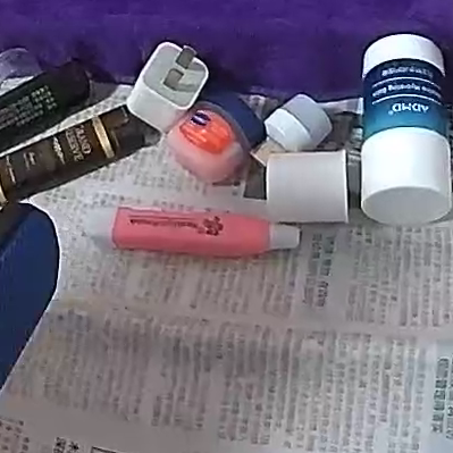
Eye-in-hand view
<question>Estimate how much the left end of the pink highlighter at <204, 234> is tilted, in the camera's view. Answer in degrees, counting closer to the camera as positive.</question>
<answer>-12</answer>
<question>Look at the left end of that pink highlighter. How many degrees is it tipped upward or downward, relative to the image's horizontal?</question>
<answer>3° up</answer>
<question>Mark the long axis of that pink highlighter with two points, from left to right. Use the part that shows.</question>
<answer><109, 228> and <300, 237></answer>
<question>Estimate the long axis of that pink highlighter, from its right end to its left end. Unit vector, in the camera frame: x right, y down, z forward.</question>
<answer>(-0.99, -0.03, 0.17)</answer>
